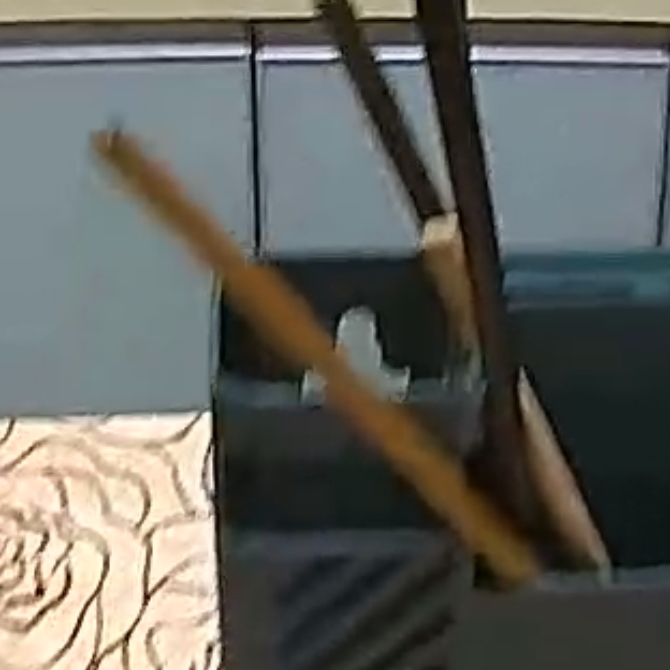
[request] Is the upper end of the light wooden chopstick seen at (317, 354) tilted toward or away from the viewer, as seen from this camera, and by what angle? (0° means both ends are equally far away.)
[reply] toward by 40°
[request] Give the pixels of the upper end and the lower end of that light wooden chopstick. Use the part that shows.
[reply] (101, 128) and (532, 579)
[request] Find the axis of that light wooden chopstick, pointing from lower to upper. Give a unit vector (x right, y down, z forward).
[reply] (-0.54, -0.58, -0.60)
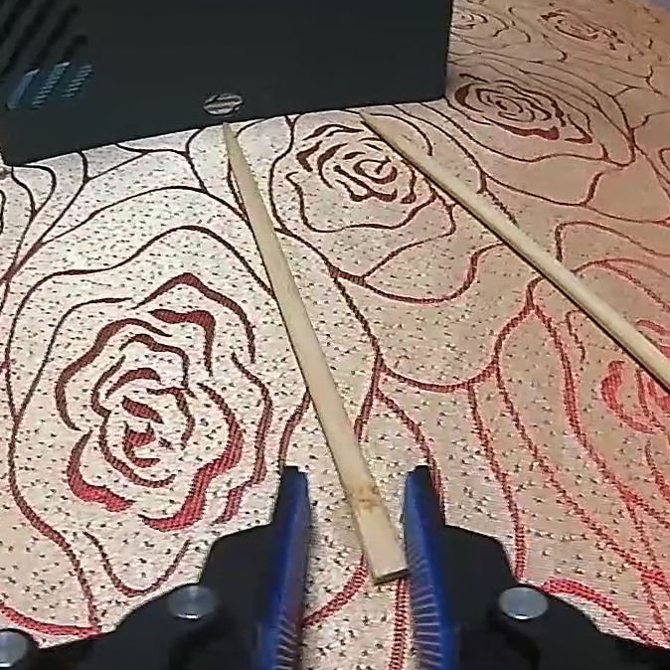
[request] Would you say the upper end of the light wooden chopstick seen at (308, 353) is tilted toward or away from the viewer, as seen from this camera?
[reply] away
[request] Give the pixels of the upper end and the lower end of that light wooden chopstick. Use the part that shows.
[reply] (226, 126) and (395, 578)
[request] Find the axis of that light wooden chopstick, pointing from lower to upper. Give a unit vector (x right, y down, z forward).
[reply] (-0.29, -0.70, 0.65)
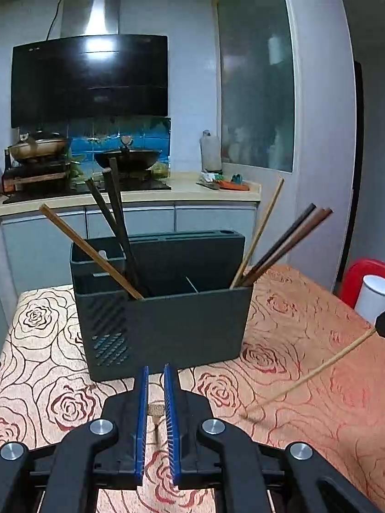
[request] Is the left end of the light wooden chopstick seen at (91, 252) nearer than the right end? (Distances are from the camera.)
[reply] yes
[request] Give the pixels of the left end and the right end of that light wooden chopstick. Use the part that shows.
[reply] (40, 205) and (141, 299)
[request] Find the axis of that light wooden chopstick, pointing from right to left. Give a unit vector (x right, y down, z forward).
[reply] (-0.38, -0.58, -0.72)
